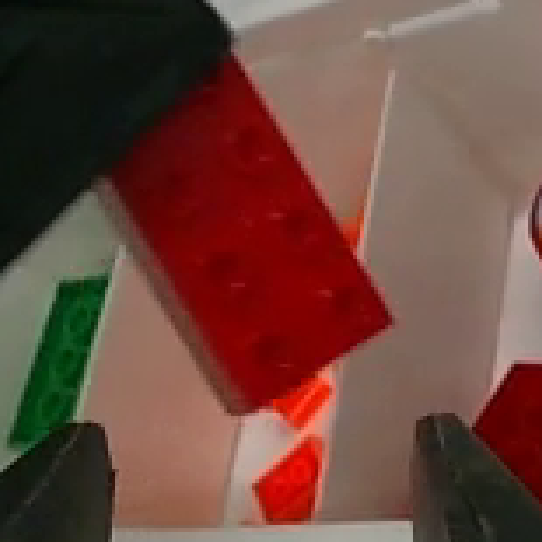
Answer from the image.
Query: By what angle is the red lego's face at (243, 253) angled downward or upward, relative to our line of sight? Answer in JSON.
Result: {"direction": "up", "degrees": 2}
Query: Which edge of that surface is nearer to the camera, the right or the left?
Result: Left
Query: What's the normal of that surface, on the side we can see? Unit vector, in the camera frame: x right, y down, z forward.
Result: (0.23, -0.03, -0.97)
